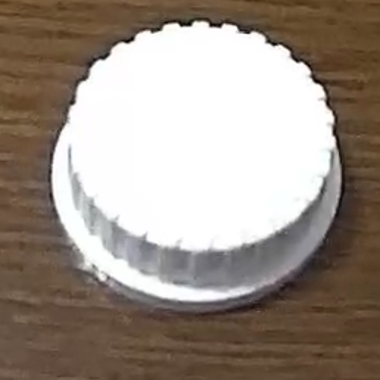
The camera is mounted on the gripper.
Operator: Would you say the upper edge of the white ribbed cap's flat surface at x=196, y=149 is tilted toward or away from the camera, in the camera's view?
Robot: Away
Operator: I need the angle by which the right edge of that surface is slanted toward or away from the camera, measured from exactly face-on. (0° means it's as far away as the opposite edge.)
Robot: 4 degrees away
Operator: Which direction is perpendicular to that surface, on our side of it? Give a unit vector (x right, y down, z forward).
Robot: [0.06, -0.45, -0.89]
